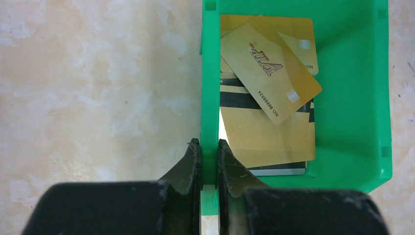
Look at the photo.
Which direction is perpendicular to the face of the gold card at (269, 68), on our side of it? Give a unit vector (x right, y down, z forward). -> [0.10, -0.12, -0.99]
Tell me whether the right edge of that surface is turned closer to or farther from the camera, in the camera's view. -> farther from the camera
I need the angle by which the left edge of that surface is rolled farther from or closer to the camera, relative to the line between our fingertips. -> closer to the camera by 6 deg
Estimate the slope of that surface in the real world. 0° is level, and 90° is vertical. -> 8 deg
